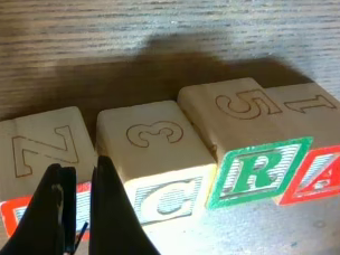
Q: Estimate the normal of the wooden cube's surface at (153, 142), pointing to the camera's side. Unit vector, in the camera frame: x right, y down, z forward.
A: x=0.18, y=-0.67, z=-0.72
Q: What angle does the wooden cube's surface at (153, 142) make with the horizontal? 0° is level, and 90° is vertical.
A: 87 degrees
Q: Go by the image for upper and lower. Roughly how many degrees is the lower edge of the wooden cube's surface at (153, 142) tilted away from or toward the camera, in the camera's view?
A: 41 degrees toward
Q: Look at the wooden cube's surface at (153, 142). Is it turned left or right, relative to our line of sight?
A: right
